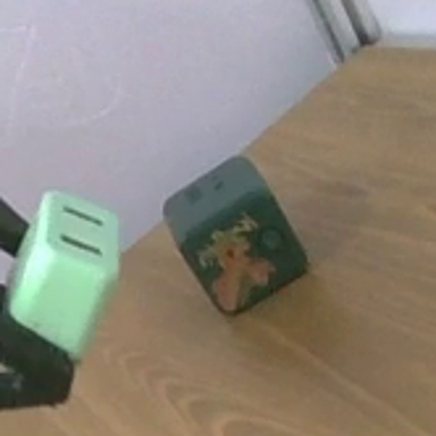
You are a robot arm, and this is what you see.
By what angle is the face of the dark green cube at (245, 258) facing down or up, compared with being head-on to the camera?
down by 25 deg
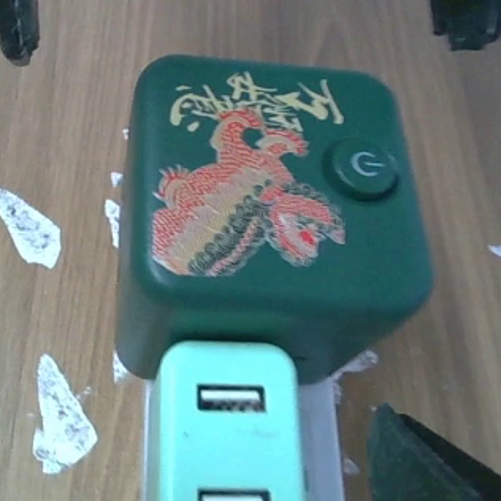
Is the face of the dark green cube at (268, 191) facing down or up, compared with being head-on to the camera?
up
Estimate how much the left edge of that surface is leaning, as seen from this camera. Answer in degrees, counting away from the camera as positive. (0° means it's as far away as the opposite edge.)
-17
